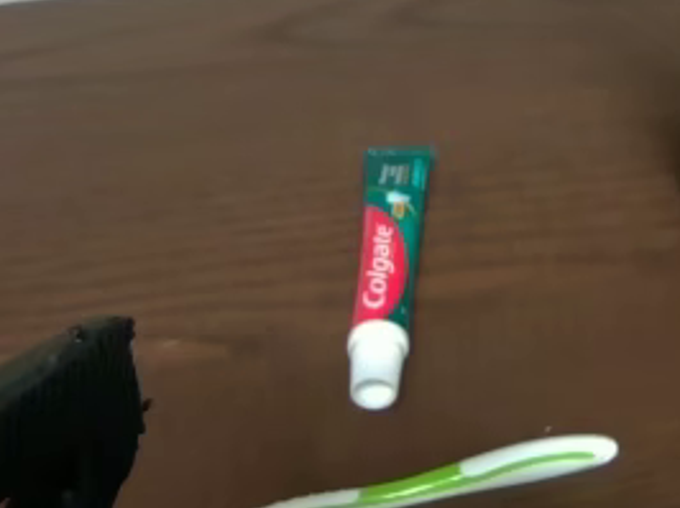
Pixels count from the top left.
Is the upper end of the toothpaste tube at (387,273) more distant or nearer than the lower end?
More distant
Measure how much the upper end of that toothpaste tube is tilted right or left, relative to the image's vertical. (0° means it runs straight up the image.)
6 deg right
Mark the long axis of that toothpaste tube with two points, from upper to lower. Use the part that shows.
(400,146) and (373,409)
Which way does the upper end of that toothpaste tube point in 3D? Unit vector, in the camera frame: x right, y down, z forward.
(0.10, -0.67, 0.74)
